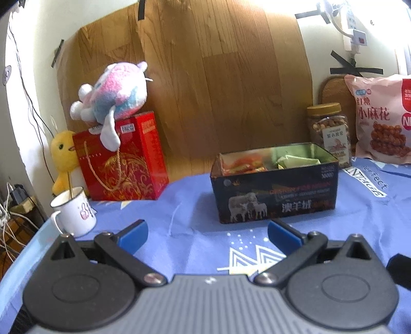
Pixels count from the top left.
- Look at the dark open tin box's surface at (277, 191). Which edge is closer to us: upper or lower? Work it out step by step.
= Normal (right, down, forward): [-0.15, 0.34, -0.93]
Result: the upper edge
